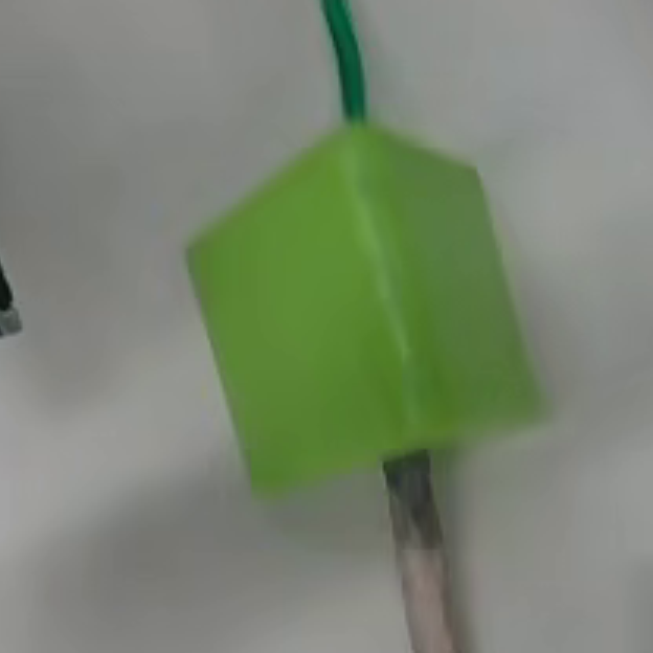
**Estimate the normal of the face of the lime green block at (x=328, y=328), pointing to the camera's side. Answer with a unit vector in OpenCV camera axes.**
(-0.67, -0.05, -0.74)

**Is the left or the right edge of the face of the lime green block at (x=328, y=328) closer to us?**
right

